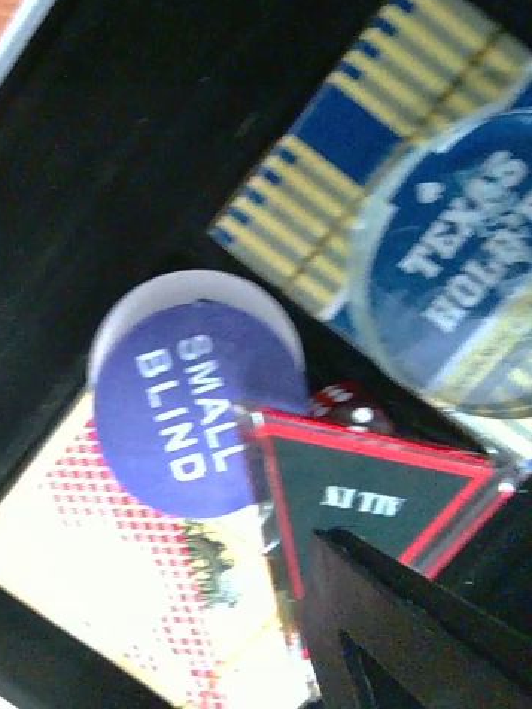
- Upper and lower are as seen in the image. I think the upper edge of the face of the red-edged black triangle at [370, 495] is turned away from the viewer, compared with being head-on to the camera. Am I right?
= No
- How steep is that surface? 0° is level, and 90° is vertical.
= 9°
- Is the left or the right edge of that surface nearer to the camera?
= Left
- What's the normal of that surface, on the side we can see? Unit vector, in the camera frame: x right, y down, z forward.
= [0.31, 0.30, -0.90]
